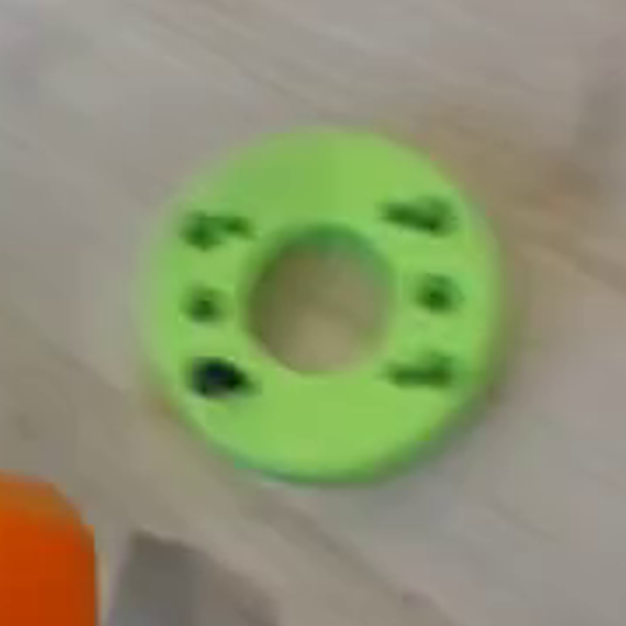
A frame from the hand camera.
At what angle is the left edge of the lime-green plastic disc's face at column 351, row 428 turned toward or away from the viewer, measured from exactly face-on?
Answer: 0 degrees
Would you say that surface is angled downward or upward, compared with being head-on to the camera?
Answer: Up
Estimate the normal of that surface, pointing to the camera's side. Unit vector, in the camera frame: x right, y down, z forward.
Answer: [-0.02, -0.26, -0.96]
